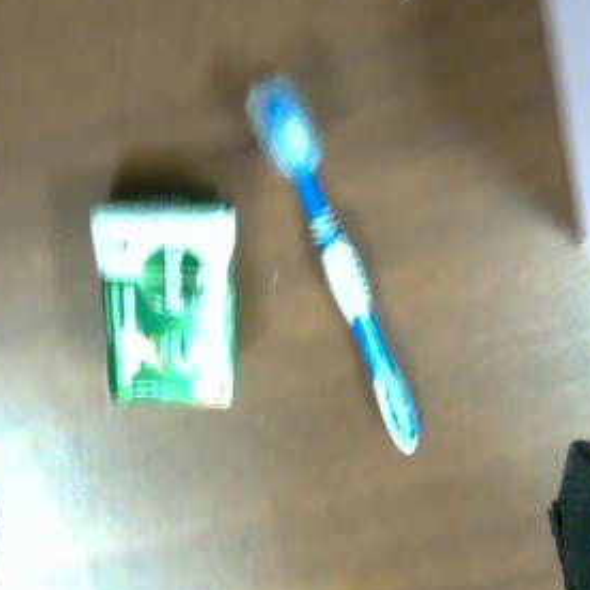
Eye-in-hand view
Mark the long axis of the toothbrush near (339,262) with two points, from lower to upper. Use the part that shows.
(415,452) and (266,79)

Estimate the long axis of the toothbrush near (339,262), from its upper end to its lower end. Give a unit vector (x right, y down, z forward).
x=0.36, y=0.84, z=0.41

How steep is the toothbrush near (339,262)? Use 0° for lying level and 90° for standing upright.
1 deg

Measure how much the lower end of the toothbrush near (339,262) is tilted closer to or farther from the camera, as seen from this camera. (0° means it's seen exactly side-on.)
25 deg farther from the camera

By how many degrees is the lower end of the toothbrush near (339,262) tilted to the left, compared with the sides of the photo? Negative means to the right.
-22

